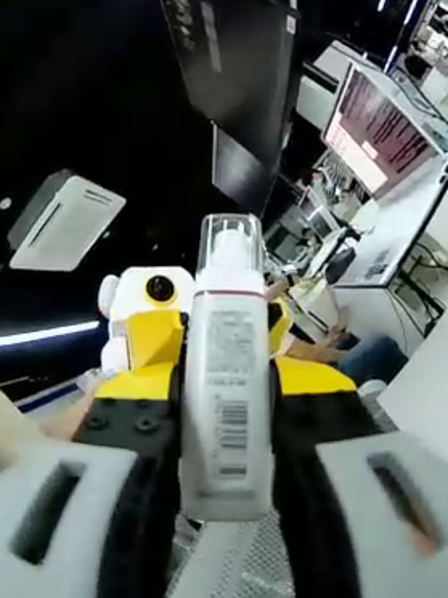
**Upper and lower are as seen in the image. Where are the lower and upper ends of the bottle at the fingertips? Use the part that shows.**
(224, 521) and (233, 215)

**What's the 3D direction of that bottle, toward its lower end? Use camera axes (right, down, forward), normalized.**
[-0.03, 0.88, -0.47]

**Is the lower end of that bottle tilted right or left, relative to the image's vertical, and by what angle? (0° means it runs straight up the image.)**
Left by 2 deg

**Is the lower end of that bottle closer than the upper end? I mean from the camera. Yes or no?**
Yes

